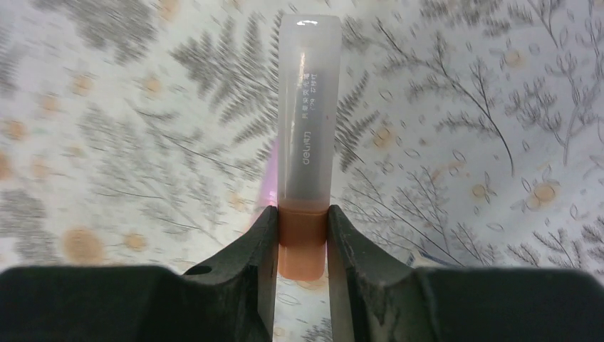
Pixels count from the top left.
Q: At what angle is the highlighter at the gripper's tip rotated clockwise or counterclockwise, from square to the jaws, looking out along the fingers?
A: clockwise by 2 degrees
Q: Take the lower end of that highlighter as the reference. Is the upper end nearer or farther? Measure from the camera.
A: nearer
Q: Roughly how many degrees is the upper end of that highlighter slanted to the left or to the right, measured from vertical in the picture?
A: to the right by 1 degree
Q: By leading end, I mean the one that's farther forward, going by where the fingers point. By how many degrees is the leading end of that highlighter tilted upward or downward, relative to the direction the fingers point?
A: upward by 58 degrees
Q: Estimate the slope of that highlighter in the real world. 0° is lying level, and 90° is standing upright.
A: 7 degrees
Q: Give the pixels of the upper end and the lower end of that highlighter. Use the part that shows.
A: (x=309, y=14) and (x=303, y=280)
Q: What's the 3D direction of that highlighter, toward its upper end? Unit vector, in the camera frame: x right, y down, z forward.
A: [0.02, -0.96, -0.29]
